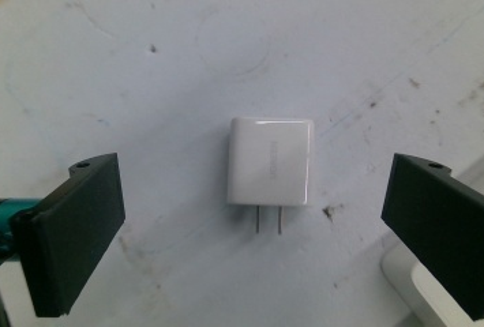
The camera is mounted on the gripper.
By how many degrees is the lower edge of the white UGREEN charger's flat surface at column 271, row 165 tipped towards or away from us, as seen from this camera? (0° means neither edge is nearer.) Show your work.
Normal (right, down, forward): [0.01, -0.10, -0.99]
Result: towards by 6 degrees

